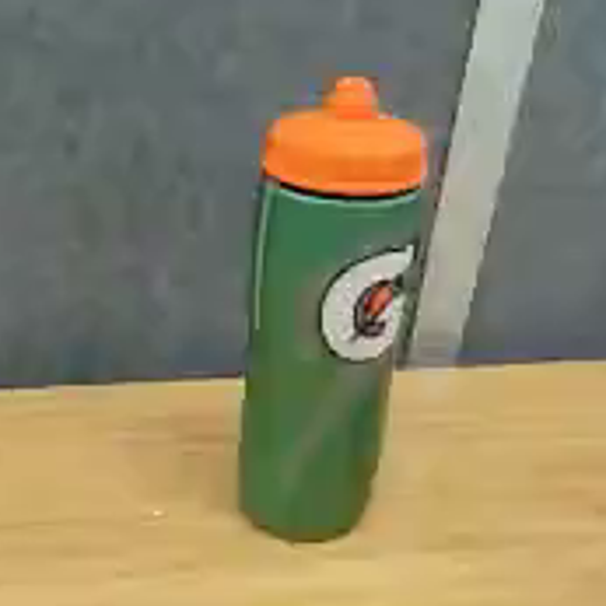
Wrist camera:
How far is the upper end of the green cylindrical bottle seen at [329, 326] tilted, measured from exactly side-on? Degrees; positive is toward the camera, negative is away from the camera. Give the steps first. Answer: Ends: upper [354, 78]; lower [307, 543]
Axis, lower to upper (right, down, forward): x=0.06, y=-0.92, z=-0.40
Result: 27
